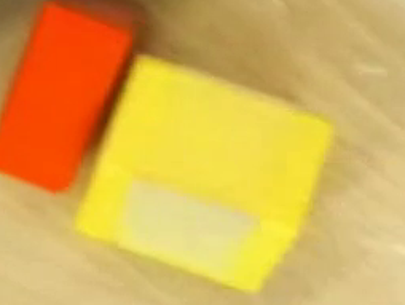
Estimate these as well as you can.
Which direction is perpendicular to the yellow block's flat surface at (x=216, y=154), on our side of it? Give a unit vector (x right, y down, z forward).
[0.14, -0.21, -0.97]
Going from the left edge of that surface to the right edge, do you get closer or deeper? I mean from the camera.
Deeper
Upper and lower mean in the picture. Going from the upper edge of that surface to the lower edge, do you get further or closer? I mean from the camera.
Closer
